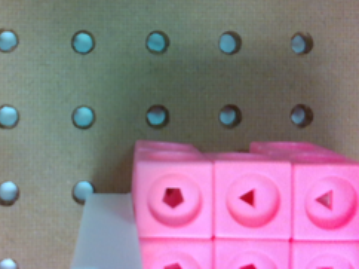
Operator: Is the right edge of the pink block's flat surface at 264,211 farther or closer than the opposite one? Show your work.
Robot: Normal (right, down, forward): [0.14, 0.09, -0.99]
Result: Farther
